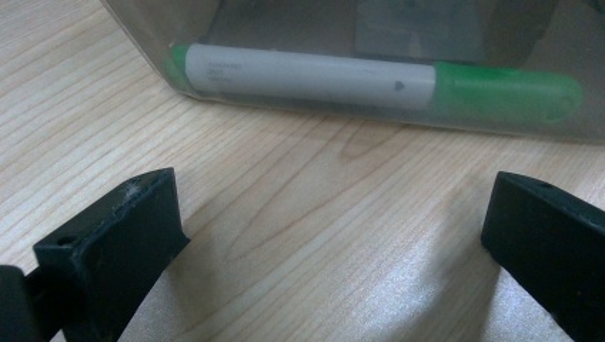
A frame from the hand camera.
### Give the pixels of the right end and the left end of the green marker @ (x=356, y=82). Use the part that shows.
(x=580, y=103) and (x=167, y=64)

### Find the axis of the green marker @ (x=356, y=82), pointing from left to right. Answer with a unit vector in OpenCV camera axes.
[0.99, 0.11, -0.07]

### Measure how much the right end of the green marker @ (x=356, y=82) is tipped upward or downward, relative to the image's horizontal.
down by 5 degrees

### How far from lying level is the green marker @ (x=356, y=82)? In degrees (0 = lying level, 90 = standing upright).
2 degrees

